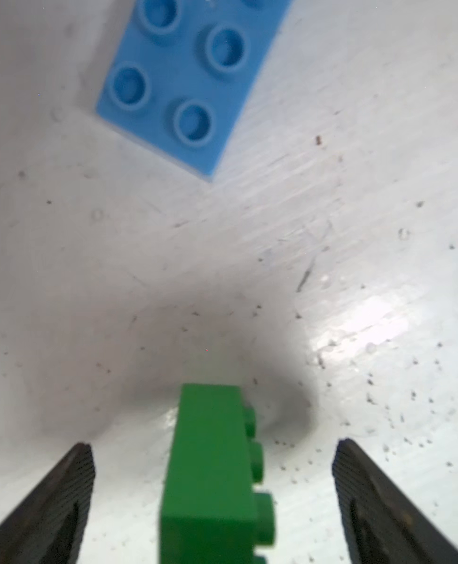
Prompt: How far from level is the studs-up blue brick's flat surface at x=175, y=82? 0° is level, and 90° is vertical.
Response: 3°

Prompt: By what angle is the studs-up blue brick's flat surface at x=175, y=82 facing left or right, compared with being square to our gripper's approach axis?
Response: left by 2°

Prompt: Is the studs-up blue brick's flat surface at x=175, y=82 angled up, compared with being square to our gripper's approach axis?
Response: yes

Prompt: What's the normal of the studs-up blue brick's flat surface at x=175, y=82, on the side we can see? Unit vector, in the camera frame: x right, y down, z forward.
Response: (0.03, 0.15, -0.99)

